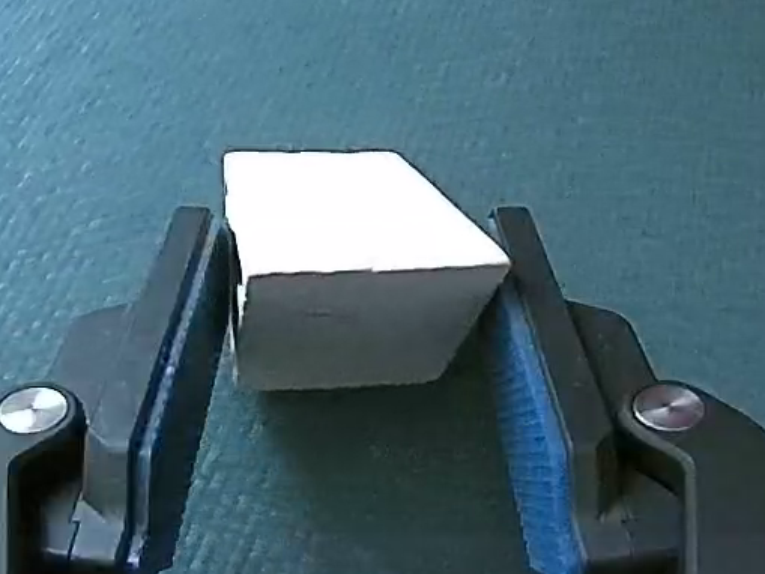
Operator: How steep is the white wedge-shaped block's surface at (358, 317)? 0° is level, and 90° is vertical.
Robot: 80°
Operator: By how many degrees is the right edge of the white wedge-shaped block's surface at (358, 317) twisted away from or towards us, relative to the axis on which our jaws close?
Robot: 2° away from us
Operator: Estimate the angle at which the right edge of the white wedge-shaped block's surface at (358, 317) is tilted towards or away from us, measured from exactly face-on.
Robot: 4° away from us
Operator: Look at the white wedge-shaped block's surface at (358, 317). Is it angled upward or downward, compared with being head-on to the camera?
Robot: downward
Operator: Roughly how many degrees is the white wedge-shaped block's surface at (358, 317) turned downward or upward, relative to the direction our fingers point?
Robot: 21° downward
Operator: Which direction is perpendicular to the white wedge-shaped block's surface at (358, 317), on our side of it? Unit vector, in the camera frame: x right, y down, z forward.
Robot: (0.06, 0.81, -0.58)
